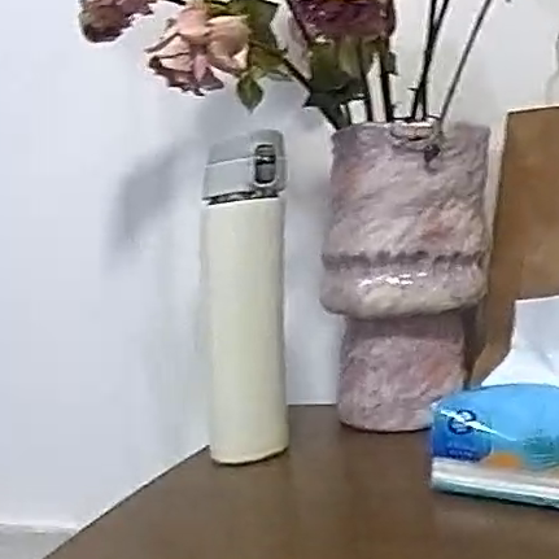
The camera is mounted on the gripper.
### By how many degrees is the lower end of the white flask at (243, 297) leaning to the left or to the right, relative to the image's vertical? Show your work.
Ends: lower (258, 461); upper (243, 134)
Result: right by 3°

